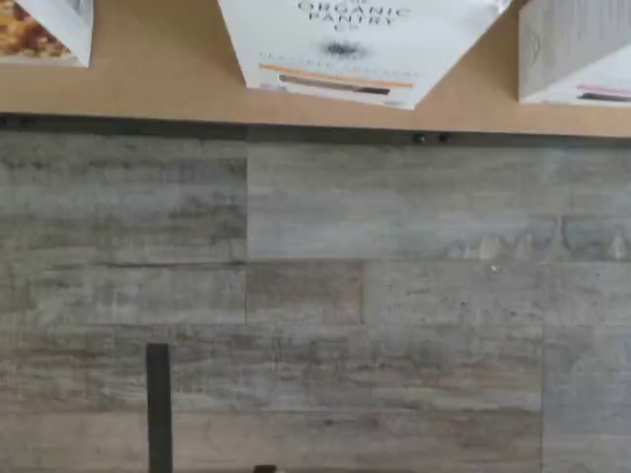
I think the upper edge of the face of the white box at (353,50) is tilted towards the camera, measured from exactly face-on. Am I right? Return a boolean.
true
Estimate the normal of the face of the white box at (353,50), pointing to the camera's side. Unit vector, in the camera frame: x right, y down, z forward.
x=-0.09, y=1.00, z=-0.01
